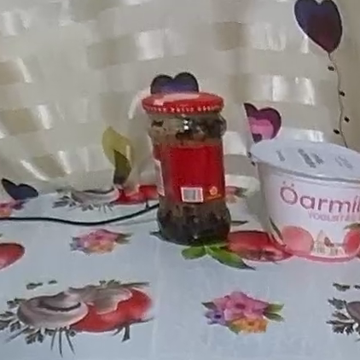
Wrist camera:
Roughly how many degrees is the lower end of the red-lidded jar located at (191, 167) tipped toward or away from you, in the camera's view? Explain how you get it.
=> Ends: lower (193, 244); upper (187, 91)
Axis, upper to lower (right, down, forward): x=0.01, y=0.94, z=0.33
Result: Away from me by 18 degrees.
